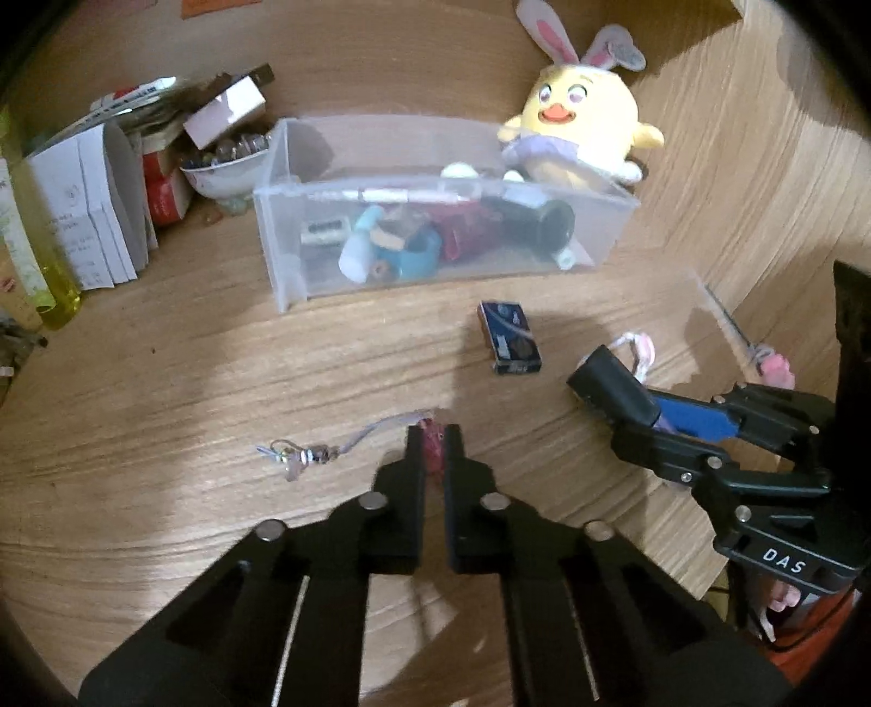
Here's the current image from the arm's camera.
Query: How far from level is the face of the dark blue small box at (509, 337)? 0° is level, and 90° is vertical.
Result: 1 degree.
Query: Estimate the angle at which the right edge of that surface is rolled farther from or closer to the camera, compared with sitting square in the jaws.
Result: 8 degrees farther.
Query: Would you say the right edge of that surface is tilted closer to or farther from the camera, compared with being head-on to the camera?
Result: Farther.
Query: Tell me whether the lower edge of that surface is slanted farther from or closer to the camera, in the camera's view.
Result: Closer.
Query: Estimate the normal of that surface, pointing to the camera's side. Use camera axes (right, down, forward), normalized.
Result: (0.15, -0.63, -0.76)
